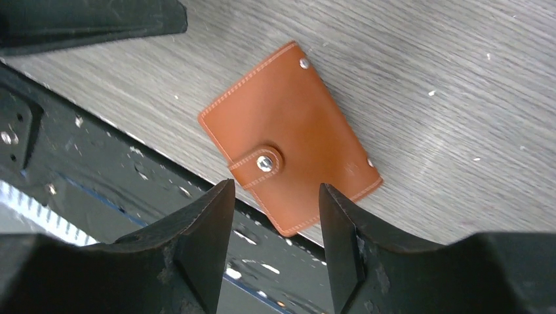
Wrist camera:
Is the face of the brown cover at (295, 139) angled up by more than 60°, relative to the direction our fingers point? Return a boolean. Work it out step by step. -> Normal (right, down, forward): x=-0.19, y=0.23, z=-0.95
Fingers: x=0.01, y=-0.77, z=0.64
Result: false
